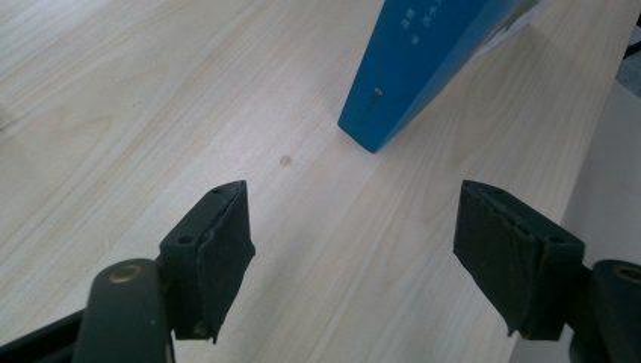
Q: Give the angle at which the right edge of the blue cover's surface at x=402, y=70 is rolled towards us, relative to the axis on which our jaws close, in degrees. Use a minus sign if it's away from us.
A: 38
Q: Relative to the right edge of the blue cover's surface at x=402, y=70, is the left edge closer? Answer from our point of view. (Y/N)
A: N
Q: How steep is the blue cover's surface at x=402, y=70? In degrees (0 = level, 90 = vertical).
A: 90 degrees.
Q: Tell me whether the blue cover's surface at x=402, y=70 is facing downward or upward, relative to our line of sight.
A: Down.
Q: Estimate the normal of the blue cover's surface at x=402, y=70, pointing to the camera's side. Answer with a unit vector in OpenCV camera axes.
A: x=-0.62, y=0.70, z=-0.35
